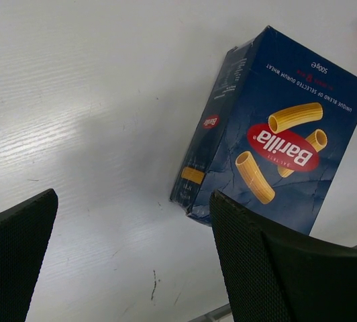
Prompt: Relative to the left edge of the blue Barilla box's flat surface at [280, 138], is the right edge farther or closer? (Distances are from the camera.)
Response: Farther.

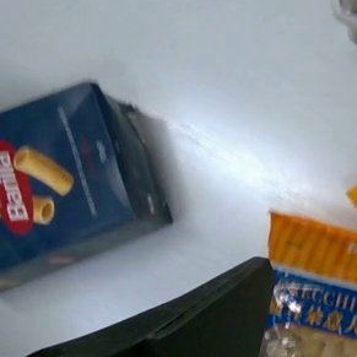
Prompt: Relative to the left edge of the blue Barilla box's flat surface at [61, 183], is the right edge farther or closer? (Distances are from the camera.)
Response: Closer.

